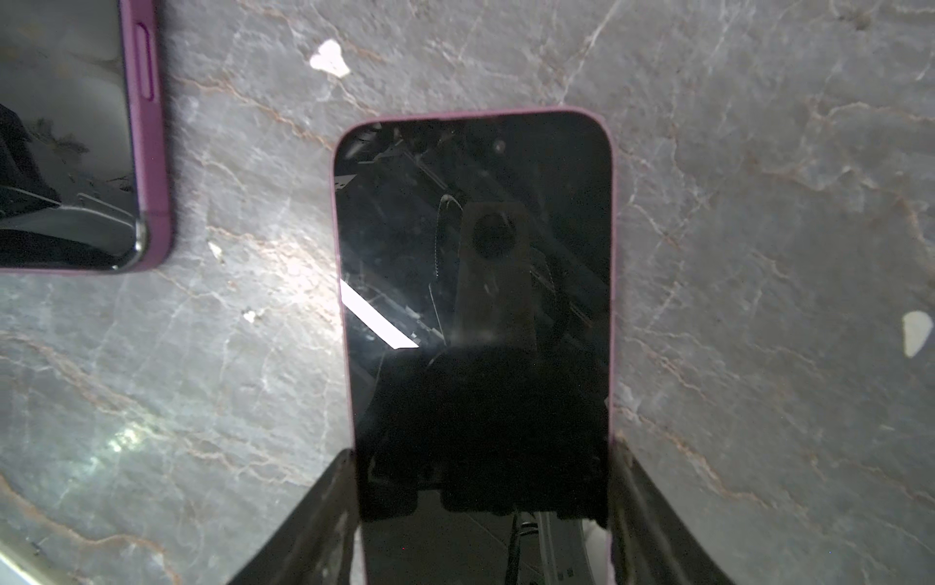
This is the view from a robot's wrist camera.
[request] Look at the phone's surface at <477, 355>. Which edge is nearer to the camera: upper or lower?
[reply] the upper edge
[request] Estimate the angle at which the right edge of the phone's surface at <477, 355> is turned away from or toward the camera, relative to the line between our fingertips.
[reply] toward the camera by 1 deg
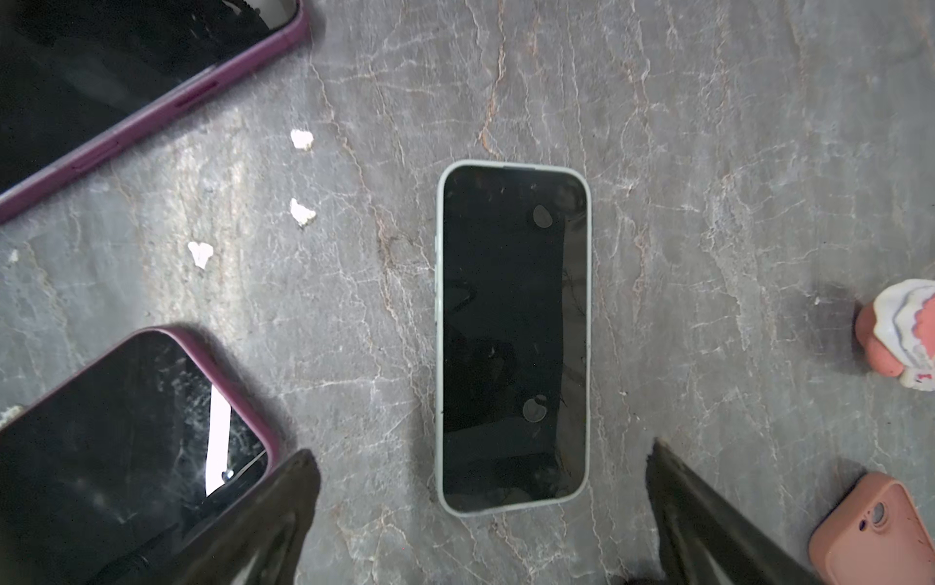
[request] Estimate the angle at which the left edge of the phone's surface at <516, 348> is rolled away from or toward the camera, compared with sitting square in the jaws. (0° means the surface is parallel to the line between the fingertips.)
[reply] toward the camera by 12 deg
